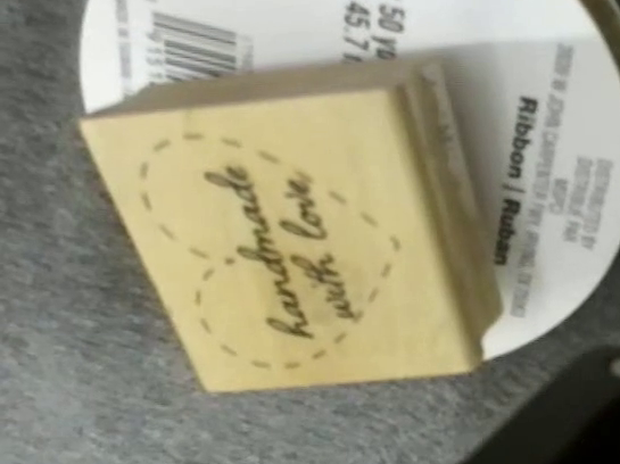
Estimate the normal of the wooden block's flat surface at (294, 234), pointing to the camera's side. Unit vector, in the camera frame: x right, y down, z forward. x=-0.41, y=0.45, z=-0.79
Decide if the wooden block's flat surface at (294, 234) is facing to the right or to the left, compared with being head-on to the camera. left
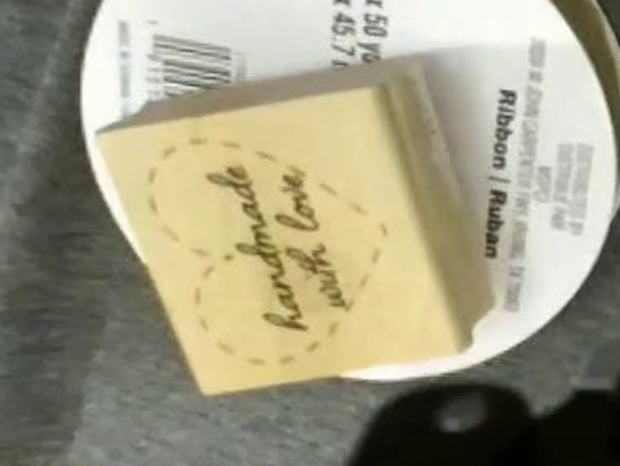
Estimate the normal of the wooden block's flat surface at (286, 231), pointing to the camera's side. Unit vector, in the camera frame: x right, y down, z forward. x=-0.38, y=0.39, z=-0.84
